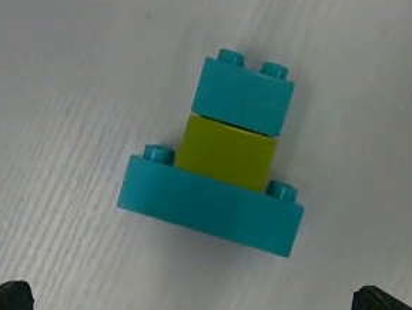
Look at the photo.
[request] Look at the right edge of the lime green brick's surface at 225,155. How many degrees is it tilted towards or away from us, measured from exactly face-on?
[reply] 0°
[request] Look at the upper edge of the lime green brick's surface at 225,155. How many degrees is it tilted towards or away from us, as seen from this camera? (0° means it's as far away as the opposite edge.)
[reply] towards by 2°
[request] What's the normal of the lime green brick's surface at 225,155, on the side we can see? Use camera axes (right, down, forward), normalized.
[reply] (-0.04, 0.03, -1.00)
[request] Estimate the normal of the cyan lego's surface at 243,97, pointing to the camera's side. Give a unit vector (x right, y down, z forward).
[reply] (-0.04, 0.02, -1.00)
